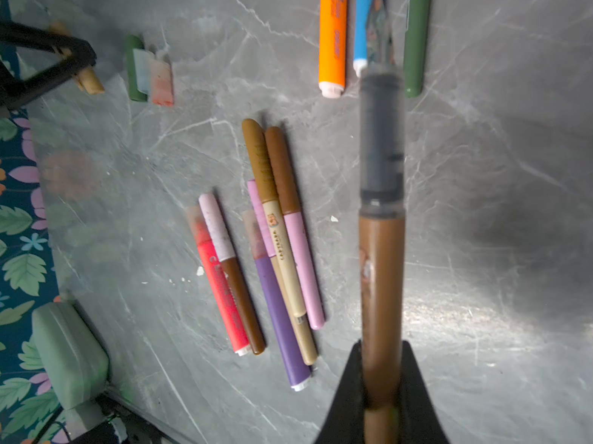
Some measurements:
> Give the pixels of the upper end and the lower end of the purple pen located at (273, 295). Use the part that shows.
(247, 210) and (301, 389)
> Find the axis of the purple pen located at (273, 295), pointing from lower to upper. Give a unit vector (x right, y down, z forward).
[-0.30, -0.95, 0.12]
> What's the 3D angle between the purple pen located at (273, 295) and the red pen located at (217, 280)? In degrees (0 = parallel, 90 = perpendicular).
10°
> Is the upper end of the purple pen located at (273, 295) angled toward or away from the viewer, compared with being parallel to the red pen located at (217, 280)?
Toward
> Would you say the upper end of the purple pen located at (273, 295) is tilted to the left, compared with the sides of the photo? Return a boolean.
True
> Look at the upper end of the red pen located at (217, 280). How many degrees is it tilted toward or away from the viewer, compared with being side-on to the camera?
11° away
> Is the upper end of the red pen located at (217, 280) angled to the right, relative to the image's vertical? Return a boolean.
False
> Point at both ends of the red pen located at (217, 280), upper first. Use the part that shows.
(192, 206) and (244, 354)
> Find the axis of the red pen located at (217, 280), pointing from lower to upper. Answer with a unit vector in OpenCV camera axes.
[-0.38, -0.89, 0.25]
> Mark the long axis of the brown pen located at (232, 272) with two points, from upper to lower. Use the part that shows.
(204, 193) and (261, 352)
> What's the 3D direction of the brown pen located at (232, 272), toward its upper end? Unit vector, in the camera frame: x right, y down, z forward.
[-0.36, -0.93, 0.13]
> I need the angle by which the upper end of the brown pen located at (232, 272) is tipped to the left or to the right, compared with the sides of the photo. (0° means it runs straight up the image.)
20° left
